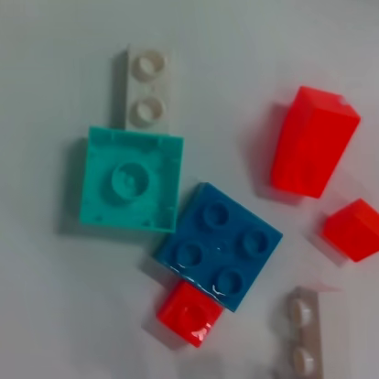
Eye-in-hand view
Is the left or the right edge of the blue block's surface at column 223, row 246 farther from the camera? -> The right edge.
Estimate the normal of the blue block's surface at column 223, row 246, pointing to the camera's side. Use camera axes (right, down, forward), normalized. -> [0.20, -0.03, -0.98]
